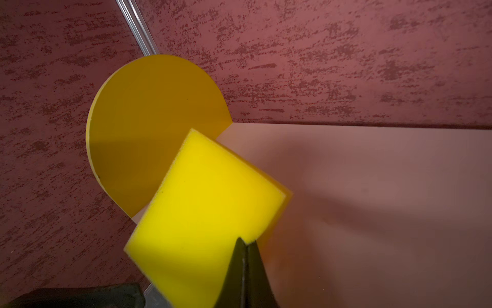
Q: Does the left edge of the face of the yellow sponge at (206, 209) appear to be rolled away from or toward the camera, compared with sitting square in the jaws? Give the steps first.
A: Normal (right, down, forward): [-0.36, -0.08, -0.93]
Line between the fingertips: [1.00, 0.00, 0.03]
Result: away
